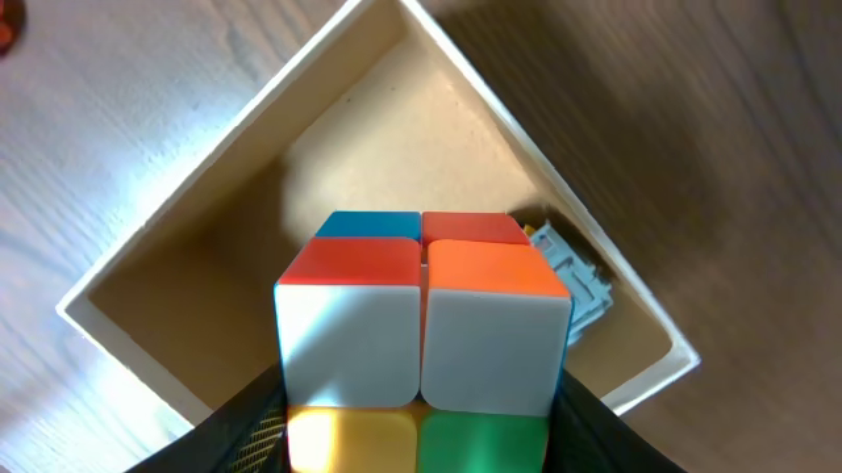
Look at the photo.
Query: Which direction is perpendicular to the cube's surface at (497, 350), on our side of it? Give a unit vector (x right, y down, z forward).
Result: x=-0.02, y=0.30, z=-0.95
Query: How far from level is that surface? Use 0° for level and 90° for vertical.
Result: 2°
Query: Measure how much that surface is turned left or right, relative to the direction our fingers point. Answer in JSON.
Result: {"direction": "left", "degrees": 1}
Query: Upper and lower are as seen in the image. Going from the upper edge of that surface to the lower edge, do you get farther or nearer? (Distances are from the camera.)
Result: Farther
